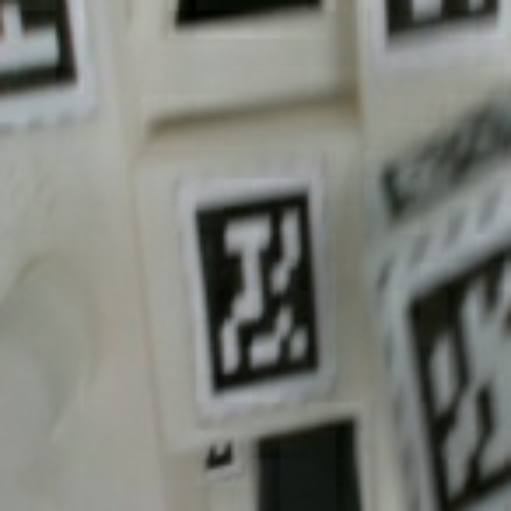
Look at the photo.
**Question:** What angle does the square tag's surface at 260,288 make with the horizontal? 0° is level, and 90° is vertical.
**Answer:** 3°.

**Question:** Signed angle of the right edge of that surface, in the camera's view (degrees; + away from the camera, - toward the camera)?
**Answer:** -5

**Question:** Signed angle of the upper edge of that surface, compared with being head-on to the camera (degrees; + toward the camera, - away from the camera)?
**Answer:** 16

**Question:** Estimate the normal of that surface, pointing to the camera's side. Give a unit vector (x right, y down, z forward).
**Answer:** x=-0.10, y=0.25, z=-0.96

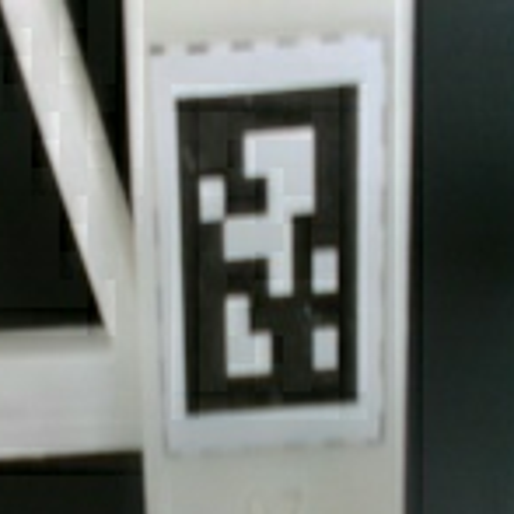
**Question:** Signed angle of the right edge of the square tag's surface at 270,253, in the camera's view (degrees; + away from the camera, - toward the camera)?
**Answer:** 4

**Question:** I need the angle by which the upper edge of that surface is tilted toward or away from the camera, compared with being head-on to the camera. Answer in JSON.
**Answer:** {"direction": "toward", "degrees": 5}

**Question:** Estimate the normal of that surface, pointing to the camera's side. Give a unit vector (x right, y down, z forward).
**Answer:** x=0.05, y=0.09, z=-0.99

